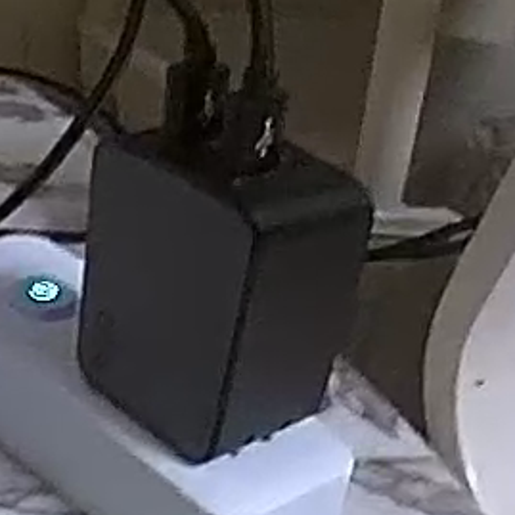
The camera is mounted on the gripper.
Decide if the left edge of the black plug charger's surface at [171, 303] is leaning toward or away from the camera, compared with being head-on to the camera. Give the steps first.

Normal (right, down, forward): x=-0.62, y=0.27, z=-0.74
Result: Away.

